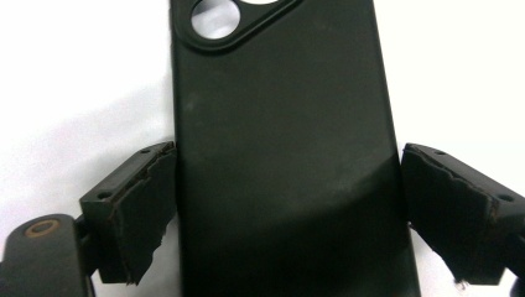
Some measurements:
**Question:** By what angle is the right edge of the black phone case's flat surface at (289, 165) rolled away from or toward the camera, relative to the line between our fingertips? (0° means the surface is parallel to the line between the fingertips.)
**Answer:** 1 deg toward

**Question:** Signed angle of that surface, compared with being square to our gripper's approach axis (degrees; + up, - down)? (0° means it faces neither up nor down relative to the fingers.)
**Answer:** 22

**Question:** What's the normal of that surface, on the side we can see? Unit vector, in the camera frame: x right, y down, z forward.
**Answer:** (-0.02, -0.09, -1.00)

